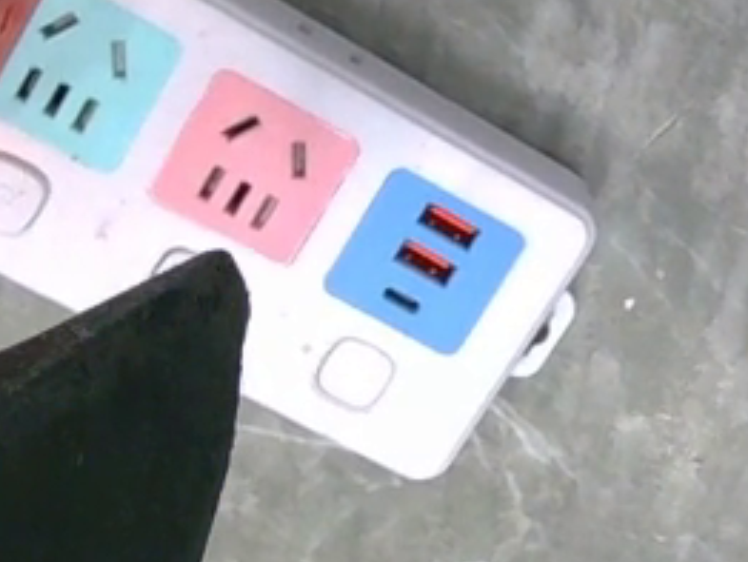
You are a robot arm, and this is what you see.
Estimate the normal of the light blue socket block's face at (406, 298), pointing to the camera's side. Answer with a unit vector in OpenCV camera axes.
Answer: x=-0.09, y=0.36, z=-0.93
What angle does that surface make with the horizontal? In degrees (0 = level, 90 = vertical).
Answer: 1 degree.
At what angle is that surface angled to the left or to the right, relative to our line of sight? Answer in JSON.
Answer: {"direction": "left", "degrees": 4}
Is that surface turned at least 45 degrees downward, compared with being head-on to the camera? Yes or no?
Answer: No.
